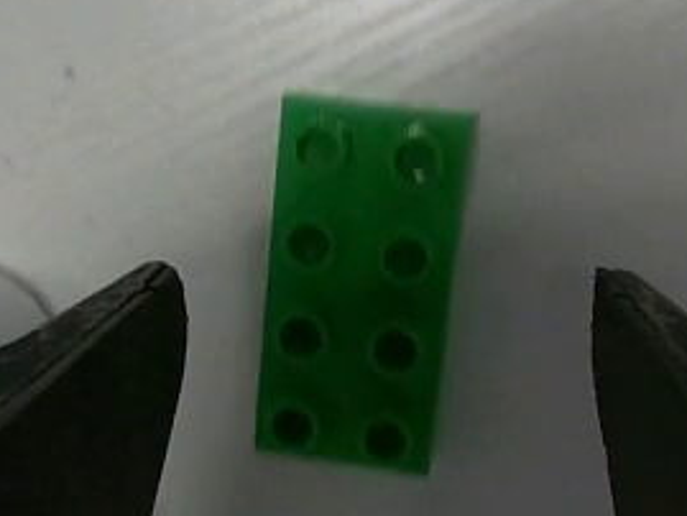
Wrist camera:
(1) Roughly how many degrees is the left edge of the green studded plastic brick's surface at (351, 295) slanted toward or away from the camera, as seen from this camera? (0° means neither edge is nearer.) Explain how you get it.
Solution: Normal (right, down, forward): [-0.15, 0.23, -0.96]
Result: Away by 9°
